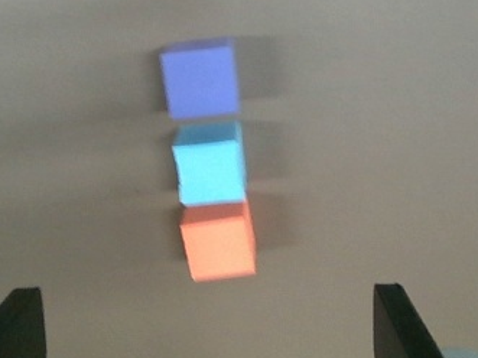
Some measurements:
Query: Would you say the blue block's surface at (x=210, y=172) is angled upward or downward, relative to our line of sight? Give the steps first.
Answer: Normal (right, down, forward): x=-0.04, y=0.43, z=-0.90
Result: Down
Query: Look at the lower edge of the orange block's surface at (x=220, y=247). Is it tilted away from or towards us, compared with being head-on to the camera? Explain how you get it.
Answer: Normal (right, down, forward): x=-0.04, y=0.42, z=-0.91
Result: Away
